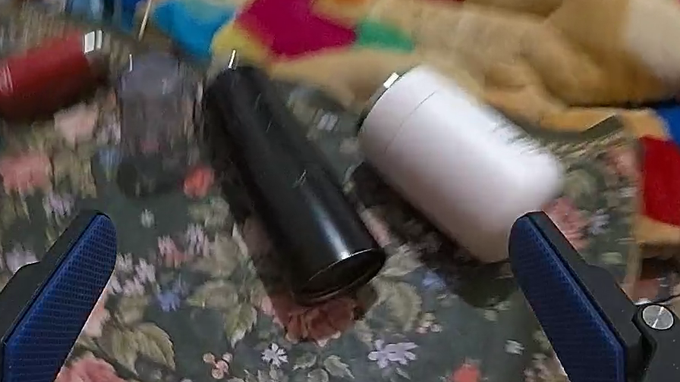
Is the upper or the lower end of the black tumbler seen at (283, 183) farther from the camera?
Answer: upper
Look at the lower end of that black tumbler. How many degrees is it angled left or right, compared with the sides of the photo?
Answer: right by 31°
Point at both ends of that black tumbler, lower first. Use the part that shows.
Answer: (350, 293) and (219, 70)
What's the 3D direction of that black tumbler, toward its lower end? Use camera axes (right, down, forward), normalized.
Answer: x=0.49, y=0.71, z=-0.51
